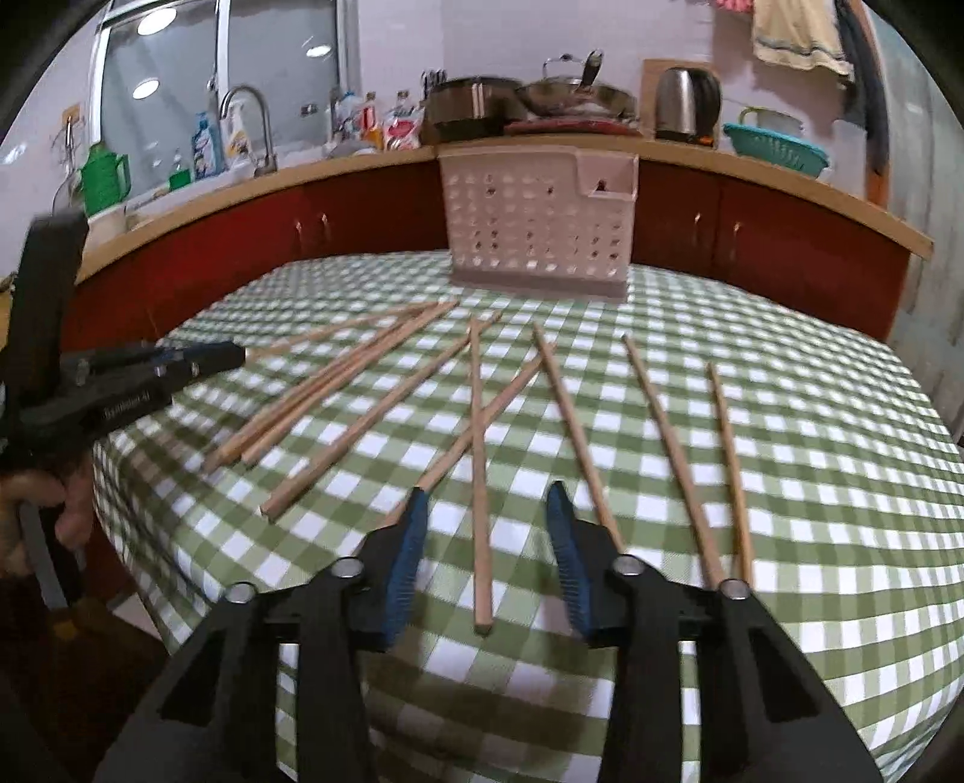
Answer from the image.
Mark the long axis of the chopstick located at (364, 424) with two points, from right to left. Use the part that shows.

(469, 335) and (264, 516)

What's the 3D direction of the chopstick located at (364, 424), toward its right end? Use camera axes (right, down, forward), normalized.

x=0.49, y=-0.53, z=0.69

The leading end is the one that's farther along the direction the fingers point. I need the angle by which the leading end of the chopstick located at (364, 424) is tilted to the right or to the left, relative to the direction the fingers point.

32° to the right

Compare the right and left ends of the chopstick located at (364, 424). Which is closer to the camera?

the left end

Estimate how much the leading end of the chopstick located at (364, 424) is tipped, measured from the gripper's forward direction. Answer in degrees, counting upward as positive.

25

